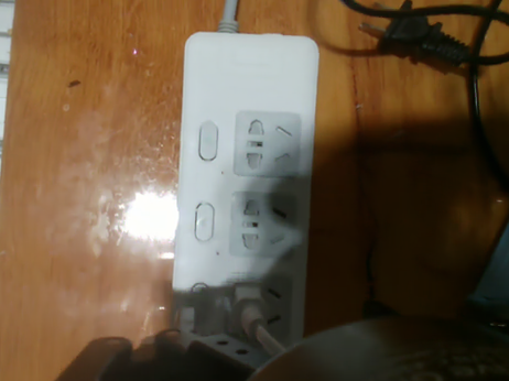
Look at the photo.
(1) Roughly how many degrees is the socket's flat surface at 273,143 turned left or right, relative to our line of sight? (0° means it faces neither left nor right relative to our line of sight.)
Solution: Right by 9 degrees
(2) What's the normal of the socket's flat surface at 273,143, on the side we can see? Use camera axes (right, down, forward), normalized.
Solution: [0.11, 0.01, -0.99]
